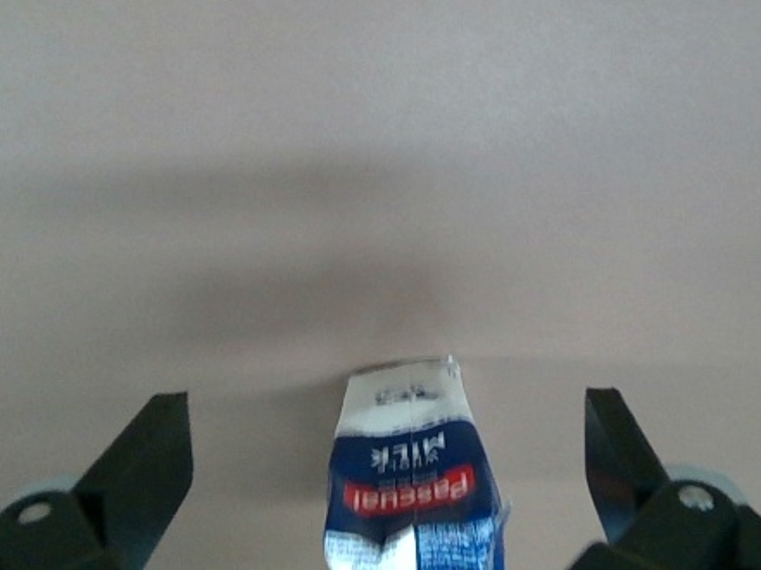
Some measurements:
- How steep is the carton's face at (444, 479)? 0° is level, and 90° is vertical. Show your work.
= Normal (right, down, forward): [-0.14, -0.96, -0.23]
Up: [-0.04, 0.24, -0.97]
Result: 90 degrees
